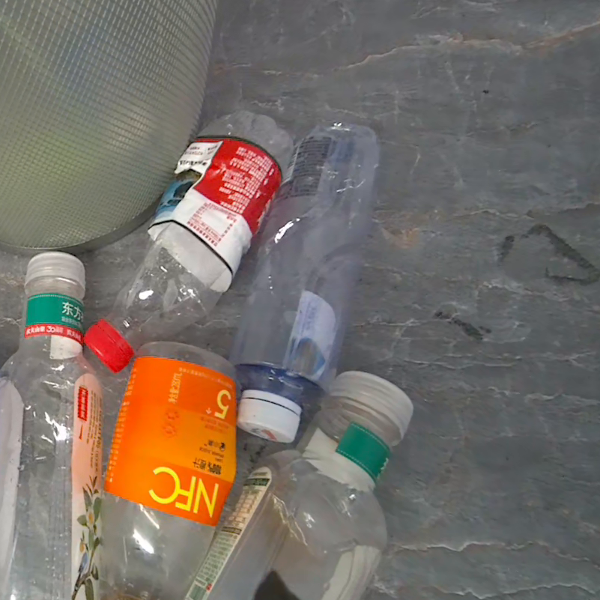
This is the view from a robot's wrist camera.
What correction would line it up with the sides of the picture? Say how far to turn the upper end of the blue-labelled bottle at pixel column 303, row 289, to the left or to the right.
Turn it 15° left.
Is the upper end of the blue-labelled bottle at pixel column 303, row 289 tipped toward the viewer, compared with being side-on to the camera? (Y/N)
N
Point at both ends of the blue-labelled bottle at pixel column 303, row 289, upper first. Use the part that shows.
column 346, row 124 and column 263, row 437
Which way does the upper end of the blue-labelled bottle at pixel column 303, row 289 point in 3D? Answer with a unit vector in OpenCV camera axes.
(0.22, -0.92, 0.33)
